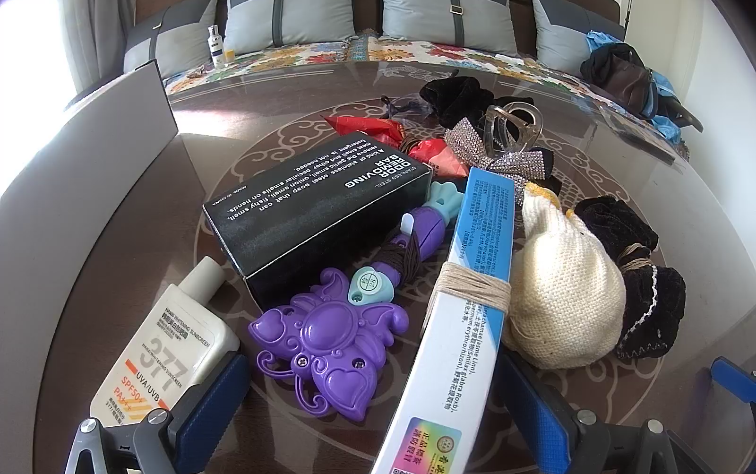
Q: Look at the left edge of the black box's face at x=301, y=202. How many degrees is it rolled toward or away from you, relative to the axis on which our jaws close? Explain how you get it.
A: Normal (right, down, forward): [0.02, -0.67, -0.74]
Line between the fingertips: [1.00, 0.01, 0.04]
Result: 1 degree away.
